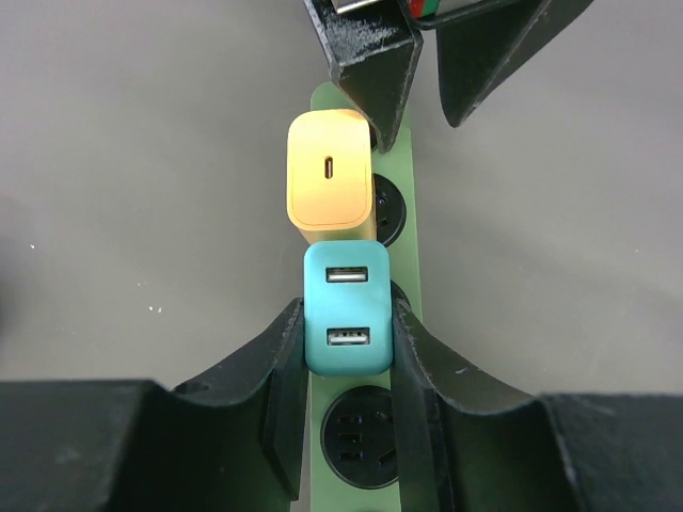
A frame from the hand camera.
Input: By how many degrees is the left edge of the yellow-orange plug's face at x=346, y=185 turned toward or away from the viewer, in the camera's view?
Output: away from the viewer by 4 degrees
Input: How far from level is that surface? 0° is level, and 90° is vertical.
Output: 4 degrees
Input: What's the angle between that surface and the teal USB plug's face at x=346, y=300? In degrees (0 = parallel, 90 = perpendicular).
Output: 4 degrees
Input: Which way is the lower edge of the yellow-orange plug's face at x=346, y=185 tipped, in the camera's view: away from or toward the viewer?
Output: toward the viewer
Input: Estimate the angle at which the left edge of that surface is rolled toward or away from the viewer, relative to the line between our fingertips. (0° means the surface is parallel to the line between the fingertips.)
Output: away from the viewer by 2 degrees
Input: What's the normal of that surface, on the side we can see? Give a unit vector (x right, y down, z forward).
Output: x=-0.08, y=-0.20, z=-0.98
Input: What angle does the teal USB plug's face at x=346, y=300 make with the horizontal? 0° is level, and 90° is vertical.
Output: 7 degrees
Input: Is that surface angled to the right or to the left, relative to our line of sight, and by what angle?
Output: to the left by 1 degree
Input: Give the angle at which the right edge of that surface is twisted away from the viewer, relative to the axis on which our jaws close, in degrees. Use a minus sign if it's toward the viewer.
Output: 0
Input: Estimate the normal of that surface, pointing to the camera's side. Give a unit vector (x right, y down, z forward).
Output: x=-0.03, y=-0.24, z=-0.97
